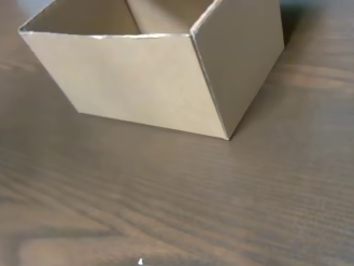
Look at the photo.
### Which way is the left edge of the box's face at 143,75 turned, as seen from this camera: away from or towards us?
away from us

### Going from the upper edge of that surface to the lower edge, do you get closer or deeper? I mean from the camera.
deeper

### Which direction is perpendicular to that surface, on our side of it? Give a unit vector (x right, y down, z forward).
(-0.49, 0.74, -0.46)

